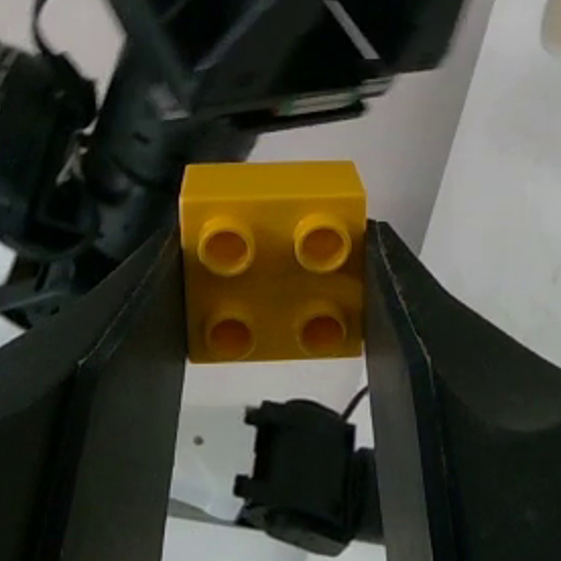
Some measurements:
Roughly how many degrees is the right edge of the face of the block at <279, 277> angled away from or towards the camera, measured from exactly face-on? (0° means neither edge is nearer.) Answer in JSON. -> {"direction": "away", "degrees": 1}
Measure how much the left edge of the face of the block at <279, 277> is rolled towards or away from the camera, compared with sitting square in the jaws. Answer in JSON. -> {"direction": "towards", "degrees": 3}
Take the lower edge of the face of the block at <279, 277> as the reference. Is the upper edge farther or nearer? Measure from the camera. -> Nearer.
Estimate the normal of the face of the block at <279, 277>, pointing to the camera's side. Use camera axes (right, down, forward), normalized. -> [0.02, 0.43, -0.90]
